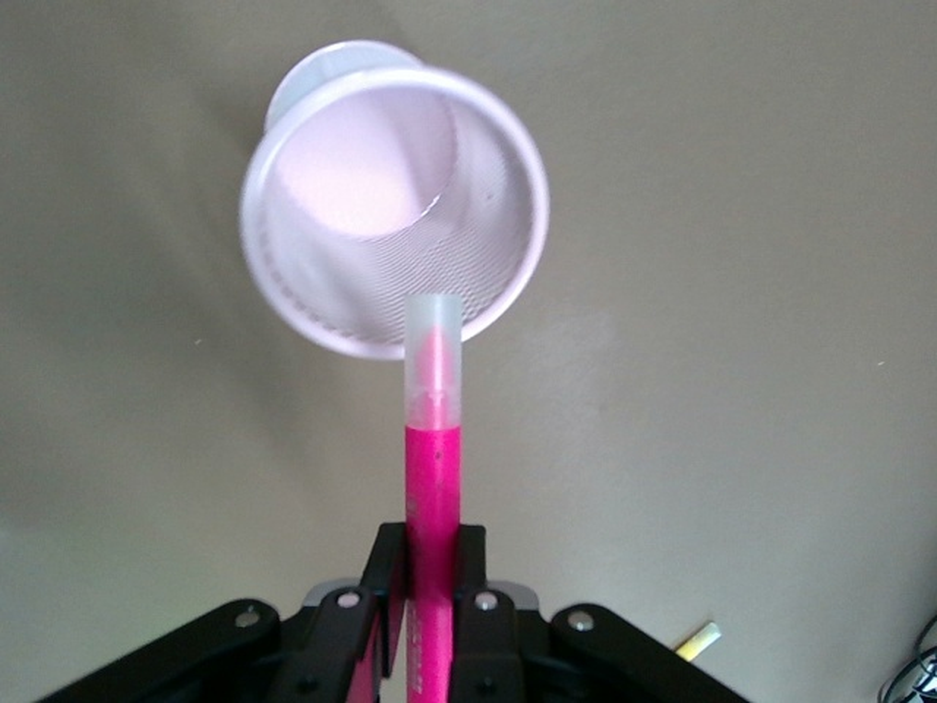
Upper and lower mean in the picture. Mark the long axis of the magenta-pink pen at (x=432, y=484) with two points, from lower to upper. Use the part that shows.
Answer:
(x=430, y=702) and (x=434, y=295)
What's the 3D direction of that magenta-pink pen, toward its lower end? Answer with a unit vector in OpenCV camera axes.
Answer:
[-0.01, 1.00, 0.01]
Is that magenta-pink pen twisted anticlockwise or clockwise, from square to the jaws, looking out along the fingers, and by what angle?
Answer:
Clockwise by 1 degree.
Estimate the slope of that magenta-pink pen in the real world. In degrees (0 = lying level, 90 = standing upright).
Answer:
32 degrees.
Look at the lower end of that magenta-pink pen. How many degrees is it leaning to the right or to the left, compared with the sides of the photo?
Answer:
To the left by 1 degree.
